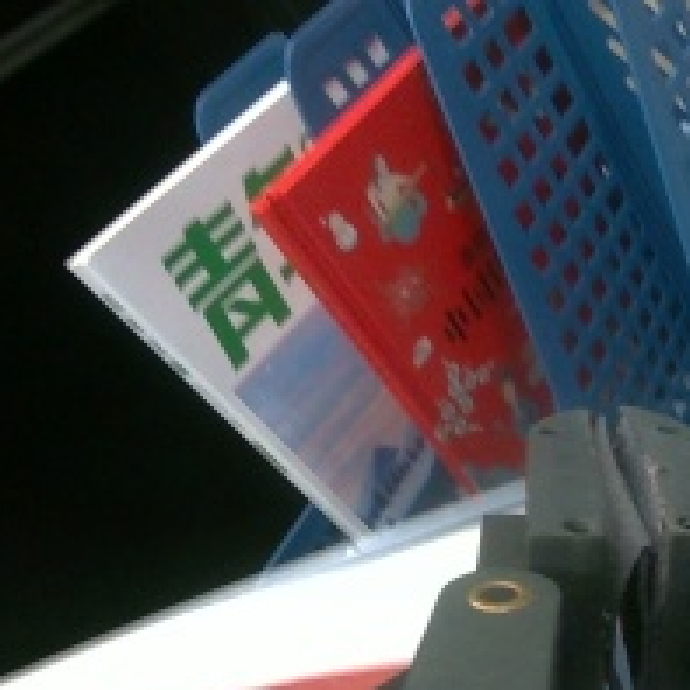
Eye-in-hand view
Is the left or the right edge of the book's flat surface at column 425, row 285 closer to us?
Left.
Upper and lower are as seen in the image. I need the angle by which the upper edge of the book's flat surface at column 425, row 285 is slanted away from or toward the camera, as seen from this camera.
0°.
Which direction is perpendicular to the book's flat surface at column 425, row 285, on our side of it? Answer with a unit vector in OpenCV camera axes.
[0.58, 0.06, -0.81]
